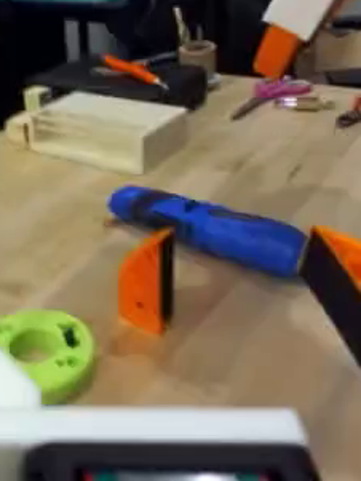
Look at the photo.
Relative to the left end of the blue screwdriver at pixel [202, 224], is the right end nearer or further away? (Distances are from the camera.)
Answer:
nearer
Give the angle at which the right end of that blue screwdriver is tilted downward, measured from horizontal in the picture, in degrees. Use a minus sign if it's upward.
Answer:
19
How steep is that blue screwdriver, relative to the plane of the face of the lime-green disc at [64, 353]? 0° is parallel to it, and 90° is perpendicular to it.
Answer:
1°
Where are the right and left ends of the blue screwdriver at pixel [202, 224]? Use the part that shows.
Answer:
[301, 257] and [111, 193]
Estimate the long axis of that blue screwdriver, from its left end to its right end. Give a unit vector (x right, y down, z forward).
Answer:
(0.80, 0.30, -0.51)
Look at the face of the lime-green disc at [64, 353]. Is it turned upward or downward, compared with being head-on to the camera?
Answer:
up
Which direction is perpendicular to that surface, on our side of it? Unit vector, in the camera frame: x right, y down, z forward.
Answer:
(0.03, -0.86, -0.51)
